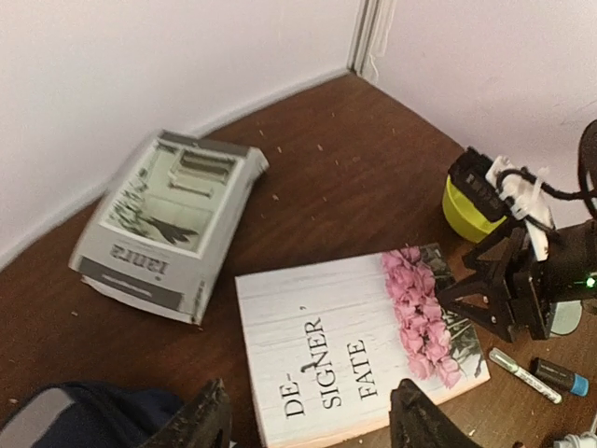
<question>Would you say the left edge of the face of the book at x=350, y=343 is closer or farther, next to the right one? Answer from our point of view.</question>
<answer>Closer.</answer>
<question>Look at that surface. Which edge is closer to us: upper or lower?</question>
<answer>The lower edge.</answer>
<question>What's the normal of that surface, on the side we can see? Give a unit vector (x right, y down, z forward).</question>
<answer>(0.08, -0.51, -0.86)</answer>
